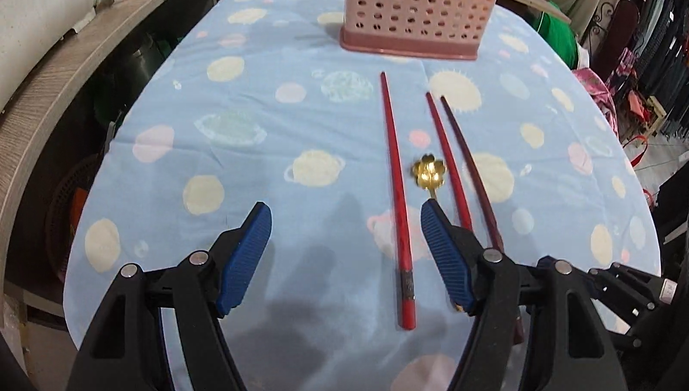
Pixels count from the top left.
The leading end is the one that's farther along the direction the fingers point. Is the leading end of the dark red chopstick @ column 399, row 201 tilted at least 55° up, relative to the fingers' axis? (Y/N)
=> N
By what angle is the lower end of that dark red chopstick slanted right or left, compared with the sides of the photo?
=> right by 6°
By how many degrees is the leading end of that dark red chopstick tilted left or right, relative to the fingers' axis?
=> right by 1°
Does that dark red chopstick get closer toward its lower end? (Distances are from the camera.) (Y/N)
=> Y
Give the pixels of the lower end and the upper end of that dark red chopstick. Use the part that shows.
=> column 409, row 330 and column 382, row 72
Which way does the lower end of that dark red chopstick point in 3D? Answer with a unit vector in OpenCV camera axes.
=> [-0.01, 0.89, -0.45]
